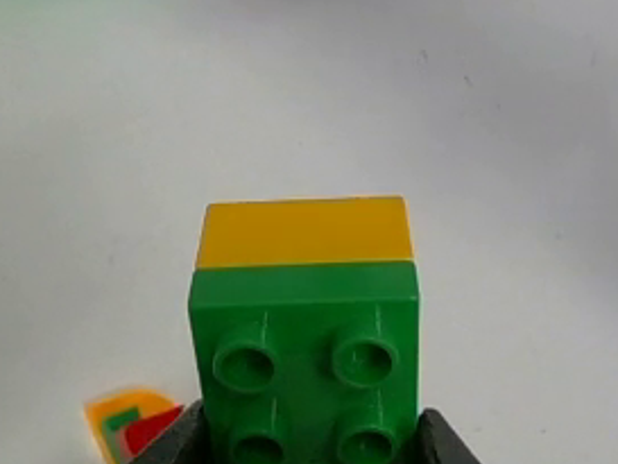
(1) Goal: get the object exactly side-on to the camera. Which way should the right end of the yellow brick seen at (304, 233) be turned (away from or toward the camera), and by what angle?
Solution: Turn it 2° away from the camera
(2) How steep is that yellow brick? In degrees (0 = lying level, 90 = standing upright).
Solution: 32°
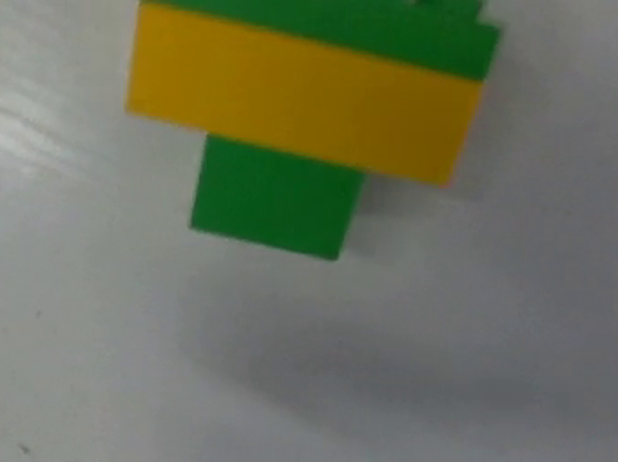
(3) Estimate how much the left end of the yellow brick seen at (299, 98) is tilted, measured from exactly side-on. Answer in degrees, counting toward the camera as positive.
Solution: 4
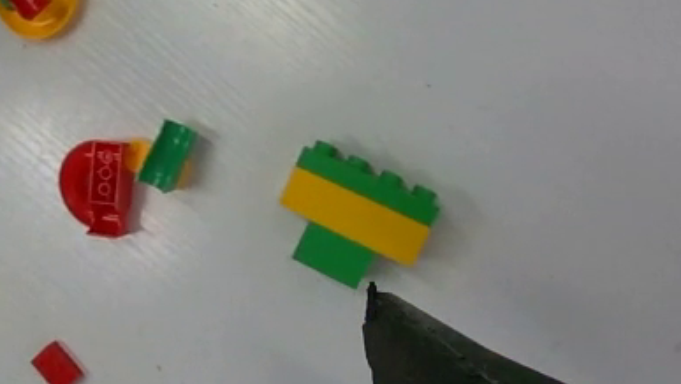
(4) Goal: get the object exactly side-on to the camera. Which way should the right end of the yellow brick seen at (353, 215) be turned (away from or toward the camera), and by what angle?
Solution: 0°
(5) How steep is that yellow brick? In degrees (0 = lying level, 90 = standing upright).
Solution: 0°
